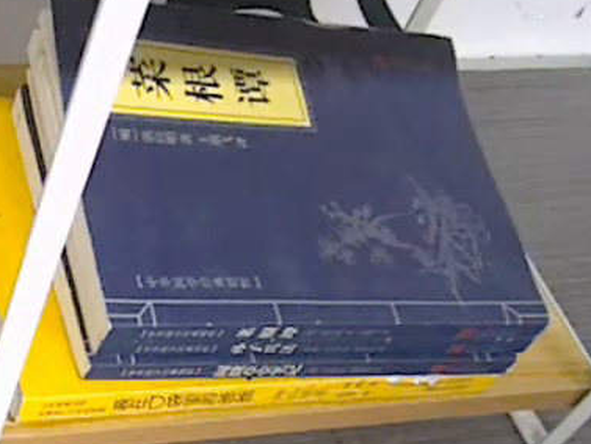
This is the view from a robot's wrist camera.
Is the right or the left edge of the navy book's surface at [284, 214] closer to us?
The left edge
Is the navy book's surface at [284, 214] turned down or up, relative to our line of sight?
Up
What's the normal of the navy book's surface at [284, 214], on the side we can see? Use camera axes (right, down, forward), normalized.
[0.49, -0.61, -0.62]
